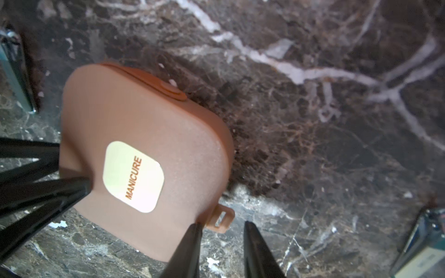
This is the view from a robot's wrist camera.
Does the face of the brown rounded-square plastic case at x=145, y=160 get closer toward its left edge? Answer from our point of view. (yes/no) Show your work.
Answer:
Normal (right, down, forward): [-0.19, 0.26, -0.95]
Result: No
